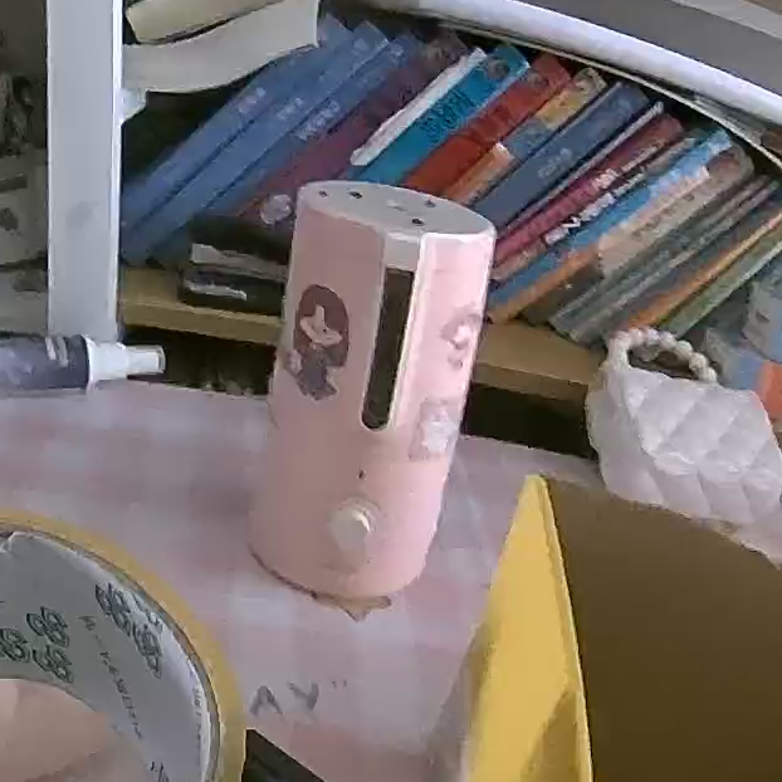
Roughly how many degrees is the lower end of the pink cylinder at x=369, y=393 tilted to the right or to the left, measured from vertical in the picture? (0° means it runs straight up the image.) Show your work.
Ends: lower x=320, y=595; upper x=406, y=190
Result: to the left by 12 degrees
